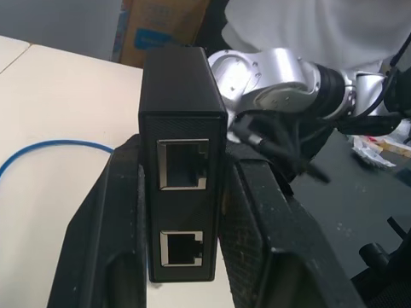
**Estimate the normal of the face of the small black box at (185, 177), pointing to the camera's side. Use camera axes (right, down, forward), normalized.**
x=0.06, y=0.48, z=-0.88

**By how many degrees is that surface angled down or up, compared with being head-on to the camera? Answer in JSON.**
{"direction": "down", "degrees": 32}

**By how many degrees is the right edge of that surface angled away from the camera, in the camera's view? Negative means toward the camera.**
0

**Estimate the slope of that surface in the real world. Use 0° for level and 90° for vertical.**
81 deg

